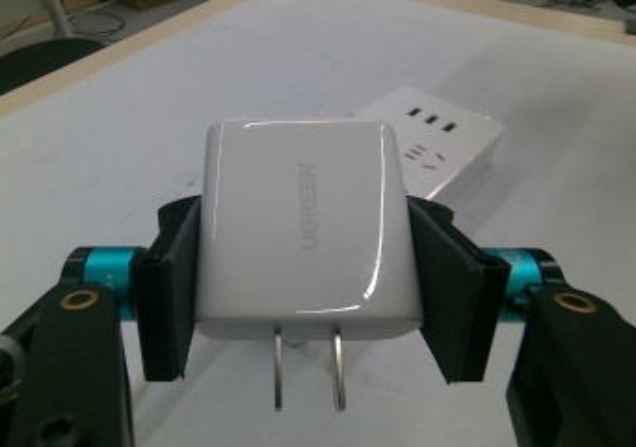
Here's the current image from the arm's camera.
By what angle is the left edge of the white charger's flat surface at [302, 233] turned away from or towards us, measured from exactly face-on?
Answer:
Towards us by 4 deg.
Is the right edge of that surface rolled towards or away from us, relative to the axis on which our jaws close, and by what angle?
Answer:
Towards us by 1 deg.
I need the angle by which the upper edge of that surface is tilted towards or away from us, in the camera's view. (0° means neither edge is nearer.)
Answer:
Away from us by 24 deg.
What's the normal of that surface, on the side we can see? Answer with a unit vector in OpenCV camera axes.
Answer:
(0.10, -0.42, -0.90)
